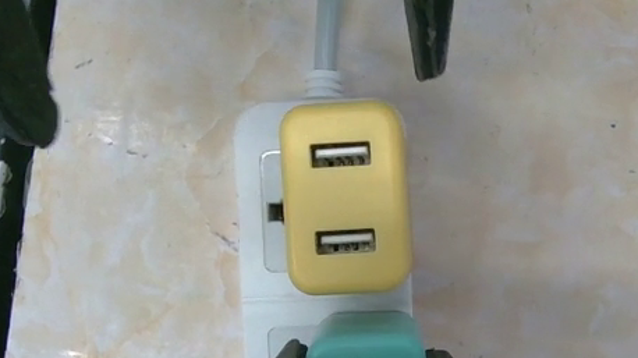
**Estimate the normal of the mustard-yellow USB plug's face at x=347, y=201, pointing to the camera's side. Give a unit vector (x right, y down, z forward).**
(-0.11, -0.10, -0.99)

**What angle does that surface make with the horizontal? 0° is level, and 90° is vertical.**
3 degrees

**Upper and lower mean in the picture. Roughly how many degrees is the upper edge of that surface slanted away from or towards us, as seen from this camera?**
away from us by 4 degrees

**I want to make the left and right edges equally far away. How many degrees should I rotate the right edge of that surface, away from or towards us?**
turn it away from us by 4 degrees

